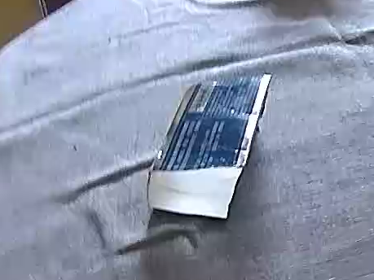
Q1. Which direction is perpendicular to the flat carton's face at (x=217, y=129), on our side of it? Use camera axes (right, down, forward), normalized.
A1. (-0.24, -0.77, -0.59)

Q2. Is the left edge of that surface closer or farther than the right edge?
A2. farther

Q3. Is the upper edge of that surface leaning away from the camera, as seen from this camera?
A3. yes

